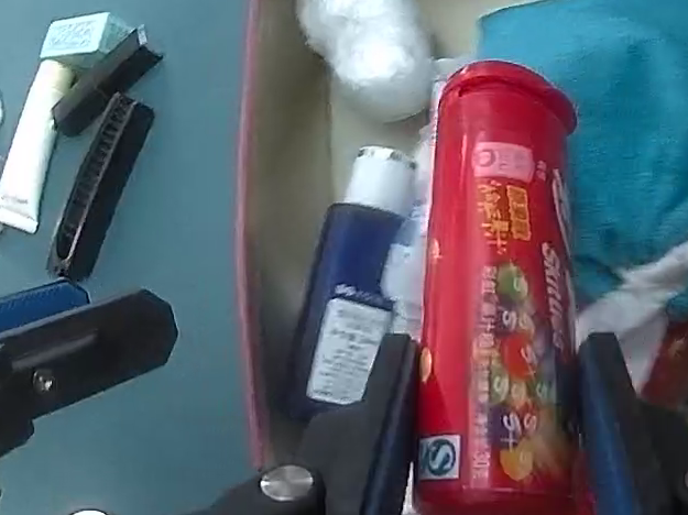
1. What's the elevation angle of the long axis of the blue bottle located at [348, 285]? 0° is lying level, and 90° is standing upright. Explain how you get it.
Ends: upper [387, 148]; lower [313, 422]
Axis, lower to upper (right, down, forward): x=0.27, y=-0.95, z=0.13
Up: x=-0.54, y=-0.19, z=-0.82
Result: 4°
